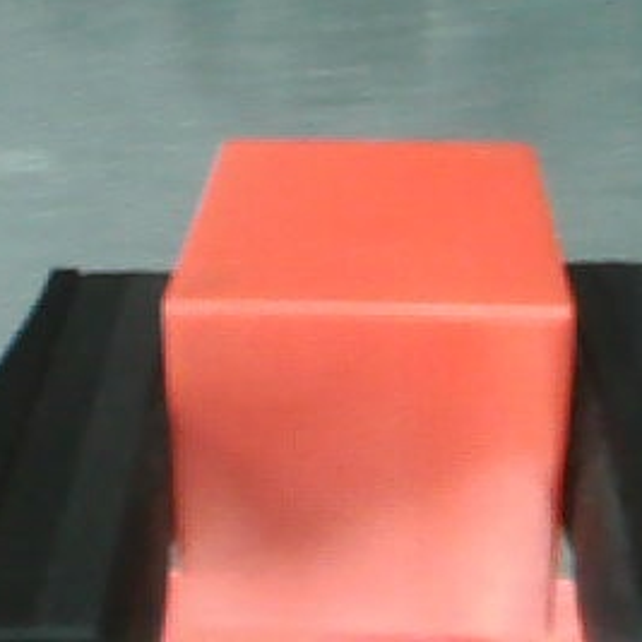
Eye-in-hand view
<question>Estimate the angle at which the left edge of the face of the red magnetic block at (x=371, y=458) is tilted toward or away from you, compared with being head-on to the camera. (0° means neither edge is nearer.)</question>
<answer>1 deg away from me</answer>
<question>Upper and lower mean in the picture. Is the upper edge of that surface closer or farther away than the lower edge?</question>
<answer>closer</answer>
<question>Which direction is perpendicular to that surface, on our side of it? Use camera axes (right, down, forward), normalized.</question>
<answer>(-0.04, 0.54, -0.84)</answer>
